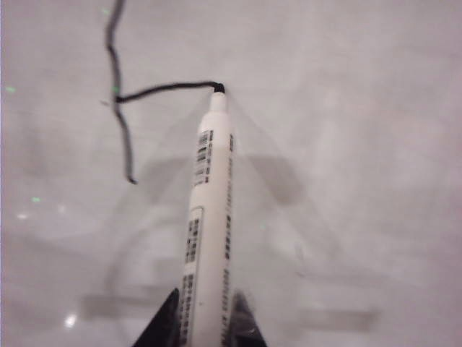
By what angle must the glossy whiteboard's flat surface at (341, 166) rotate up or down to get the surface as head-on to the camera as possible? Turn it up by 25°.
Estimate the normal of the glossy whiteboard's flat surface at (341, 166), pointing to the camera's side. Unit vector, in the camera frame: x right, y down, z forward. (-0.08, 0.43, -0.90)
